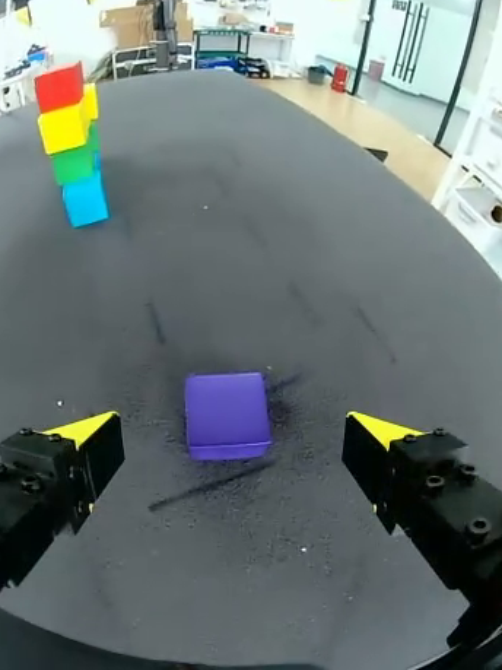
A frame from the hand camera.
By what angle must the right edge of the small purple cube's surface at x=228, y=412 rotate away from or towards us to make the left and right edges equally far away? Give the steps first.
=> Normal (right, down, forward): x=0.08, y=-0.50, z=-0.86
Result: turn it 1° towards us
